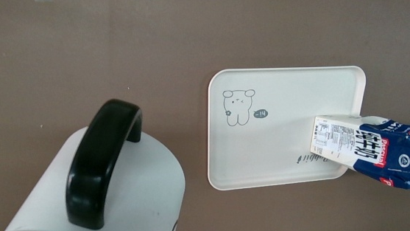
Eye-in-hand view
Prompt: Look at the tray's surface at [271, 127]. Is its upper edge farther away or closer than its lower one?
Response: Closer

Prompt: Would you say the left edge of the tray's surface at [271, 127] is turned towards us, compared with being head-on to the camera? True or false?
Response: True

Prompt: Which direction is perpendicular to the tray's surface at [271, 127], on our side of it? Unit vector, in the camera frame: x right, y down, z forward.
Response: (0.28, 0.13, -0.95)

